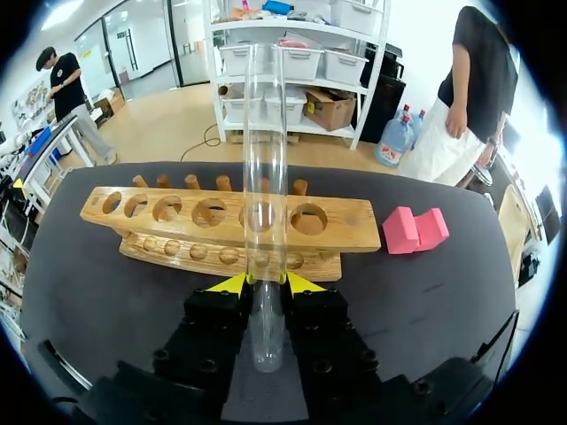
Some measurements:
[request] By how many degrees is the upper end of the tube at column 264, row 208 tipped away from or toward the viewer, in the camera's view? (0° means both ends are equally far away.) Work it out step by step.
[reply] Ends: upper column 267, row 44; lower column 266, row 372
Axis, lower to upper (right, down, forward): [0.00, -1.00, -0.02]
Result: 0°
